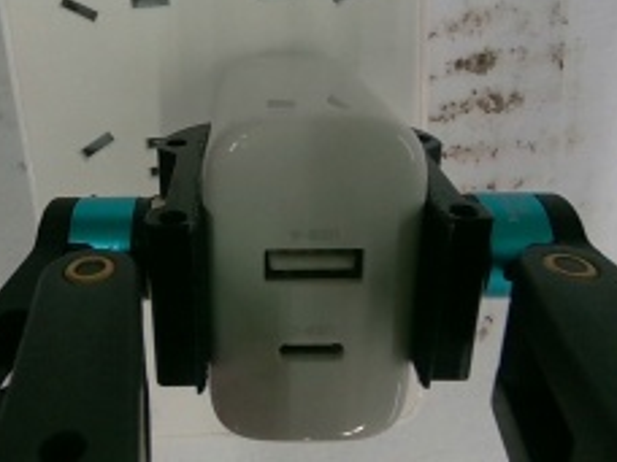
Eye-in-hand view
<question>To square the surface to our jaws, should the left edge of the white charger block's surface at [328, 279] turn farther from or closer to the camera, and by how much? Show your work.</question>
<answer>Normal (right, down, forward): x=0.12, y=0.41, z=-0.90
Line between the fingertips: x=0.99, y=-0.01, z=0.13
Result: 0°</answer>
